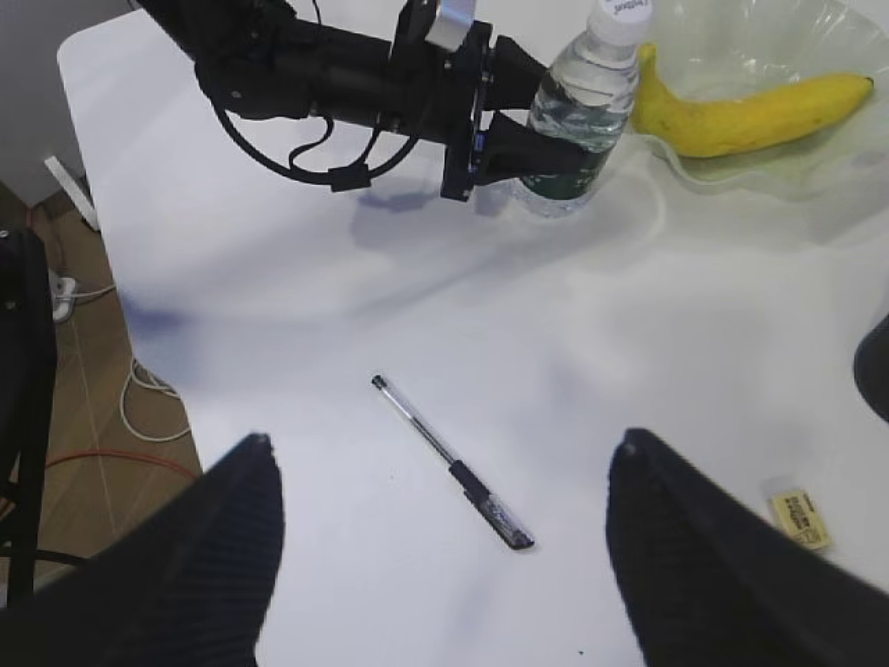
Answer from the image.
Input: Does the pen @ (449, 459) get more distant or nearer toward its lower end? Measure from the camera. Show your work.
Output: Ends: lower (528, 549); upper (376, 375)
Axis, upper to lower (right, down, forward): (0.63, 0.63, -0.46)
Result: nearer
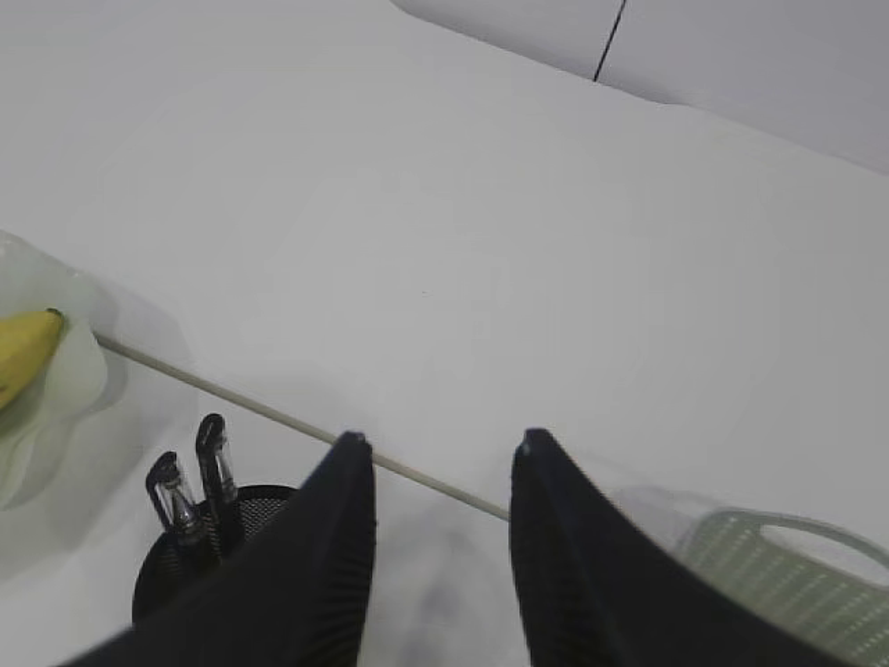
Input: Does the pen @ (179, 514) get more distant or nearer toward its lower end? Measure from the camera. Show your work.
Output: Ends: lower (204, 572); upper (154, 457)
Axis, upper to lower (right, down, forward): (0.11, 0.83, 0.54)
Result: more distant
